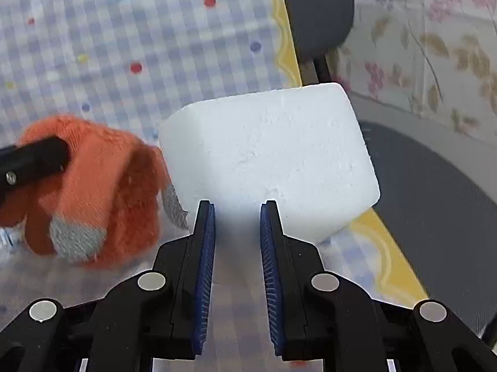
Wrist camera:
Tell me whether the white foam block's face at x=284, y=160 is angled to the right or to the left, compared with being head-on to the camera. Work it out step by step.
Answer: Normal (right, down, forward): (0.42, -0.25, -0.87)
Result: right
